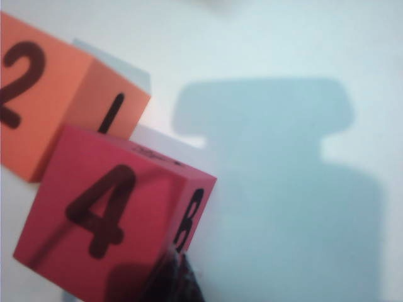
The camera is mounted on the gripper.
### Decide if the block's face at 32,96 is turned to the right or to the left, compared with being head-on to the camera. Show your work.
Normal (right, down, forward): (-0.21, -0.10, -0.97)
Result: Left.

